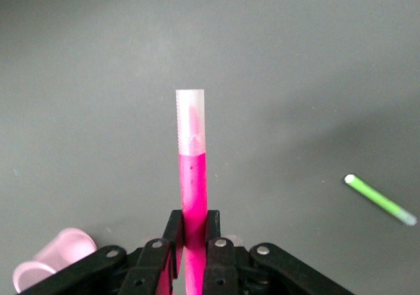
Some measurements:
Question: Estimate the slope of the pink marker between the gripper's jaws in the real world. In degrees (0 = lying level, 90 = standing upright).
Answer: 6 degrees

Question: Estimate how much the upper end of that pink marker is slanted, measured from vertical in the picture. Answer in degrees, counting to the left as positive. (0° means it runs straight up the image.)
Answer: 3

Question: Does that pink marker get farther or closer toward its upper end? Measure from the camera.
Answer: closer

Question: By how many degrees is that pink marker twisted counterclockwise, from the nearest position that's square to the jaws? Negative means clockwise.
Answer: 1

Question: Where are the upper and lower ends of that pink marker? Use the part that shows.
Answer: (x=188, y=89) and (x=198, y=294)

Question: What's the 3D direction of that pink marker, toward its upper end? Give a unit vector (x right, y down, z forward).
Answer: (-0.03, -0.98, -0.18)

